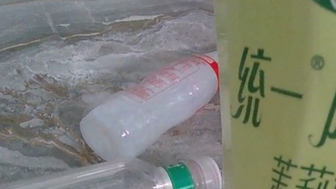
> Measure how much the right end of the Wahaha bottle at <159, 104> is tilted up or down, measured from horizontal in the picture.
up by 35°
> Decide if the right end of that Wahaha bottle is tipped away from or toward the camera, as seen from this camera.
away
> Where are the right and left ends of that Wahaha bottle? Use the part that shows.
<221, 61> and <92, 150>
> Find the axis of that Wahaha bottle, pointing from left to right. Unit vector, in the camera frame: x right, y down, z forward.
[0.66, -0.47, 0.58]
